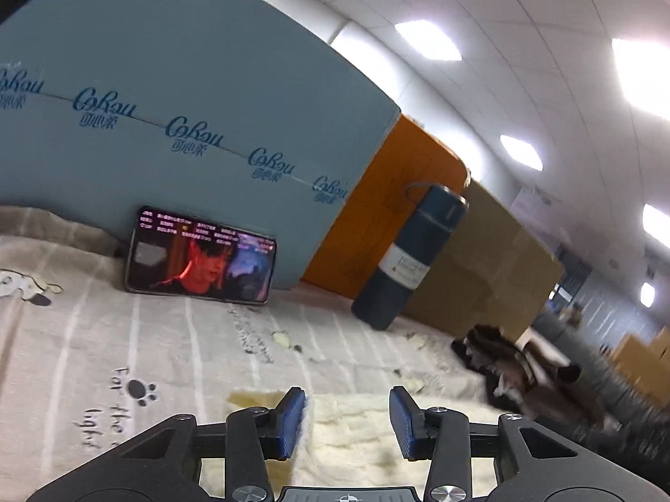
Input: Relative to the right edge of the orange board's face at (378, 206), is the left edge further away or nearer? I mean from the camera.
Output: nearer
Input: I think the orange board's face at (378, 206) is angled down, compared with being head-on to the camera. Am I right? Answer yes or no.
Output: yes
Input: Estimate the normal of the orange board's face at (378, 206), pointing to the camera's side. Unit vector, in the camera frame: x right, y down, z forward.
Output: x=0.24, y=0.40, z=-0.88
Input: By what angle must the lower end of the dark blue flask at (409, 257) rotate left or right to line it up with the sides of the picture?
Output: turn it right by 34°
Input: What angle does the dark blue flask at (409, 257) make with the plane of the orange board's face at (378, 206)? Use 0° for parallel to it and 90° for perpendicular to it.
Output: 2°
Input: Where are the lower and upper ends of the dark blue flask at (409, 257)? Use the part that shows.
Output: (364, 322) and (453, 191)
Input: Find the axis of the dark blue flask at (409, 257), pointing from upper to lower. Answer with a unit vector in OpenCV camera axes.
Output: x=-0.51, y=0.84, z=0.21
